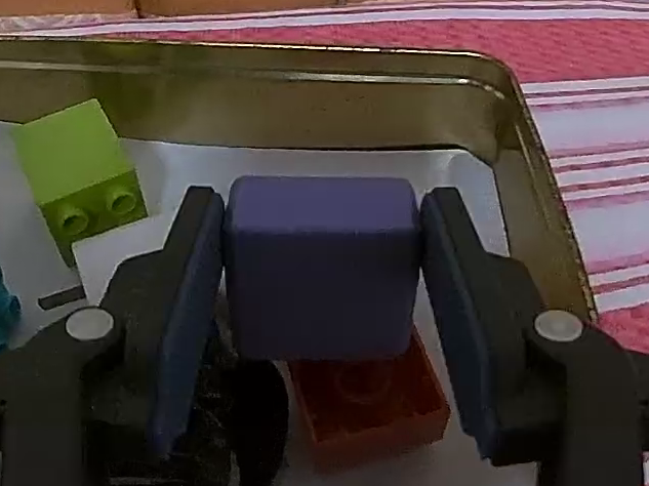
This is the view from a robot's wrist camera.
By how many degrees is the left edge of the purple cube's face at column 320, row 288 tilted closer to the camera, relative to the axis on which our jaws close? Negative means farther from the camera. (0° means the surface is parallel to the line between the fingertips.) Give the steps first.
Normal (right, down, forward): x=0.03, y=0.58, z=-0.81
Line between the fingertips: x=1.00, y=0.00, z=0.01
Result: 1

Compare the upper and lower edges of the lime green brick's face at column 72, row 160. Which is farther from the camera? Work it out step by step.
Normal (right, down, forward): x=0.01, y=-0.57, z=-0.82
Result: Upper

